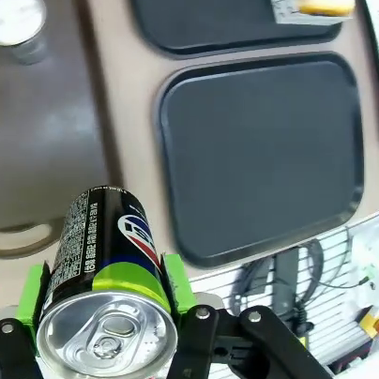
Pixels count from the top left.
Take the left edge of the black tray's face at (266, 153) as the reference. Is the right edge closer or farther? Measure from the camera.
farther
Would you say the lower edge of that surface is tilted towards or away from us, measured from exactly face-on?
away
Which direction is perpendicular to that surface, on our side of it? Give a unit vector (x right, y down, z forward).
[0.30, 0.23, -0.92]
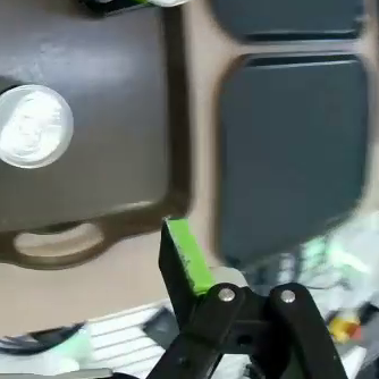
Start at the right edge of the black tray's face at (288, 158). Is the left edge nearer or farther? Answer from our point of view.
nearer
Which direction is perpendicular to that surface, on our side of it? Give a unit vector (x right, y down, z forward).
[0.56, 0.27, -0.78]
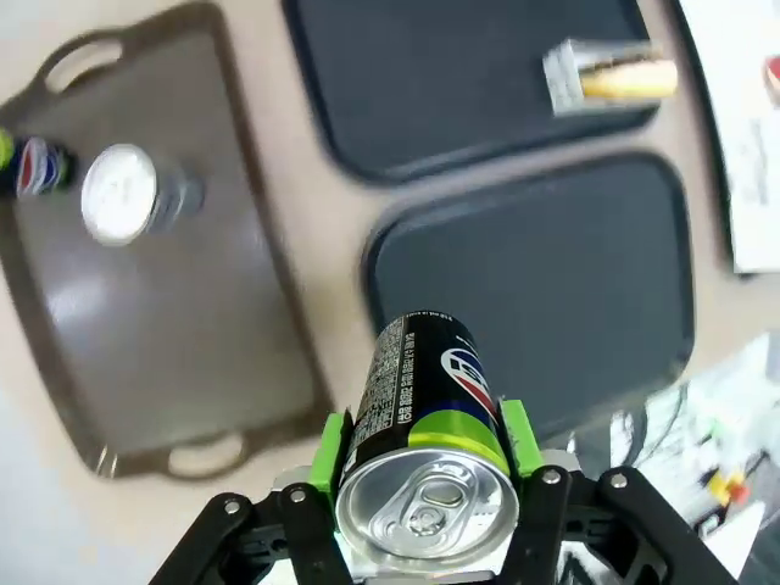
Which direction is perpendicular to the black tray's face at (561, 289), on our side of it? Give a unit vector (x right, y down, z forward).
[0.11, 0.23, -0.97]
